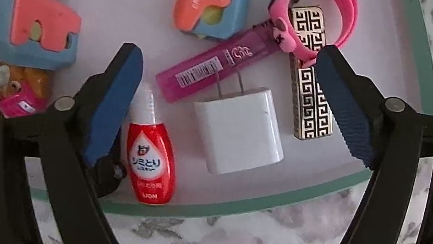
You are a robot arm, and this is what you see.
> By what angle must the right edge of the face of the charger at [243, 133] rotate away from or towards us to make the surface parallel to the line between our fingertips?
Turn it towards us by 4 degrees.
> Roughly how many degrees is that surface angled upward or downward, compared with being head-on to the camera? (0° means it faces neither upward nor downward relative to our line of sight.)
Down by 14 degrees.
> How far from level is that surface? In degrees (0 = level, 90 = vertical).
3 degrees.
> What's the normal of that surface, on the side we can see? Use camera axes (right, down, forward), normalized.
(0.04, 0.20, -0.98)
